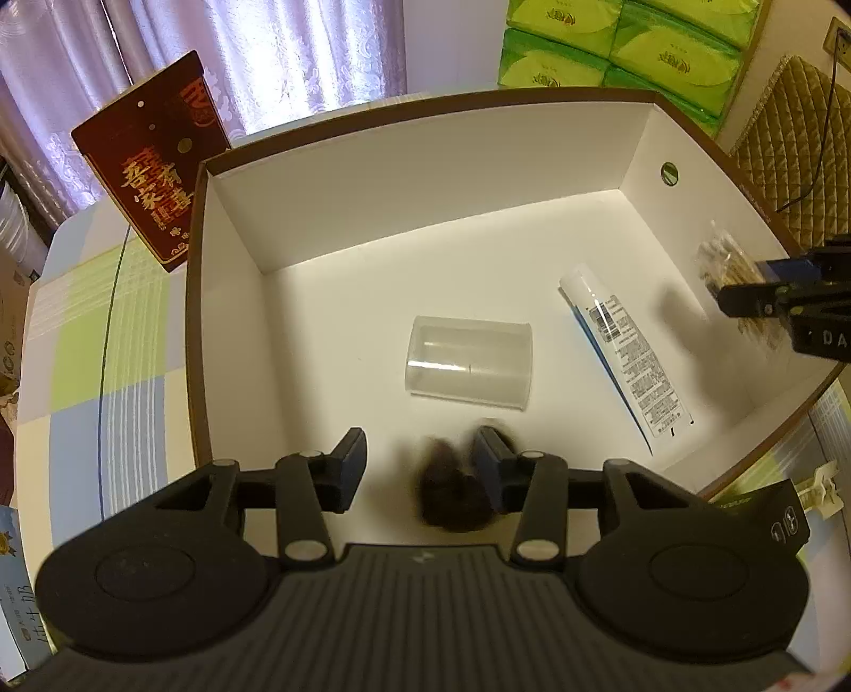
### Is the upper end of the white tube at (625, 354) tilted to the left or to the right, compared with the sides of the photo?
left

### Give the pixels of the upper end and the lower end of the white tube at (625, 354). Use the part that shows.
(571, 270) and (673, 441)

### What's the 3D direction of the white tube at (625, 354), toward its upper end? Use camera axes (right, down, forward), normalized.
[-0.49, -0.84, 0.23]

